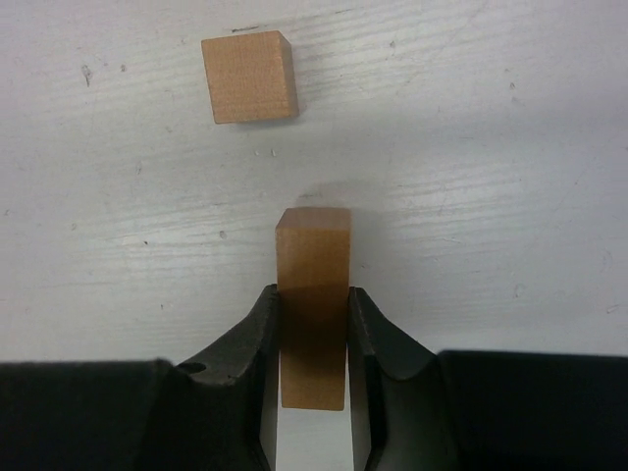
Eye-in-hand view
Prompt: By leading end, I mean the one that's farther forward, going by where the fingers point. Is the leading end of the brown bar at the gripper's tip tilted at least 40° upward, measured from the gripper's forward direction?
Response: yes

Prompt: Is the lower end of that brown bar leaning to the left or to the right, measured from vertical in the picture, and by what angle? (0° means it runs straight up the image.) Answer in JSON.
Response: {"direction": "none", "degrees": 0}

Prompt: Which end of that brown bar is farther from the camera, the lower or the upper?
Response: lower

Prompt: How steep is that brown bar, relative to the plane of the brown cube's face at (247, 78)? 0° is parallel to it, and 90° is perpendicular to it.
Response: 1°

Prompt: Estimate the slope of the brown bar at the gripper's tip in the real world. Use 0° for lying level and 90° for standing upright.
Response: 0°

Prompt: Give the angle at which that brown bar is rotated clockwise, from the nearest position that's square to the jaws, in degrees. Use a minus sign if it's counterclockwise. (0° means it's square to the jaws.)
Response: 1

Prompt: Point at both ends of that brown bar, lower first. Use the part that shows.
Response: (312, 410) and (313, 207)

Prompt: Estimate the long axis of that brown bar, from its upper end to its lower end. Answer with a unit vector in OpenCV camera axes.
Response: x=0.00, y=0.95, z=0.31

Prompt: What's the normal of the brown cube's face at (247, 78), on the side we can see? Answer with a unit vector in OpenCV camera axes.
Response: x=-0.10, y=0.28, z=-0.95

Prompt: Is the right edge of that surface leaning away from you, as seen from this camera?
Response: no

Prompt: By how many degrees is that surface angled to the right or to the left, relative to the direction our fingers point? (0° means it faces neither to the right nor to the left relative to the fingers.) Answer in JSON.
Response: {"direction": "left", "degrees": 6}

